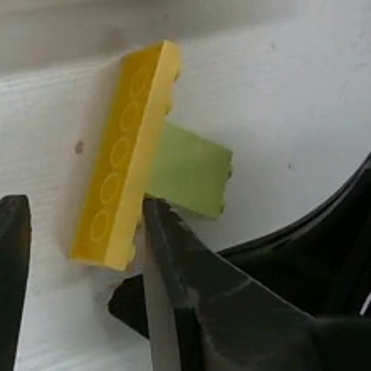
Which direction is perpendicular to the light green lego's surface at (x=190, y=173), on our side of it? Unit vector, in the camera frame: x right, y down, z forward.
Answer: x=0.61, y=-0.03, z=-0.79
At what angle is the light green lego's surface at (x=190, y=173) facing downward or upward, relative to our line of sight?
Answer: 3 degrees up.
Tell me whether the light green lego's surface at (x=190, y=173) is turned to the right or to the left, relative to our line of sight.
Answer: Right.
